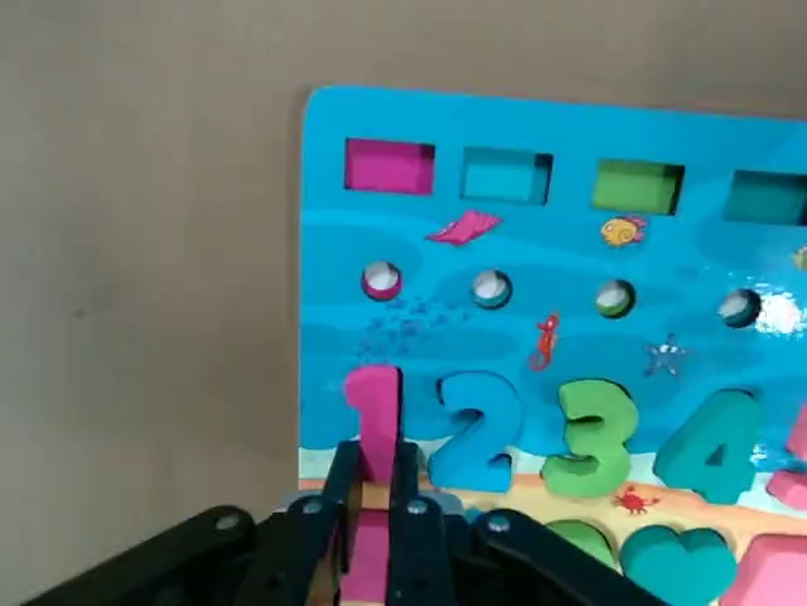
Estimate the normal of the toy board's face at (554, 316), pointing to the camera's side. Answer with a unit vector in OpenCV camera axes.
[-0.03, 0.25, -0.97]
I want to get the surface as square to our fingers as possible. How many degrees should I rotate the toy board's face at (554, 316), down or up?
Turn it 8 degrees up.
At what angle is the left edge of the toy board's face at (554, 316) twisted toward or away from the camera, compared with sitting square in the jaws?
1 degree away from the camera.
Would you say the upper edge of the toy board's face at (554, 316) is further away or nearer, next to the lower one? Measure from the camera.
Nearer.
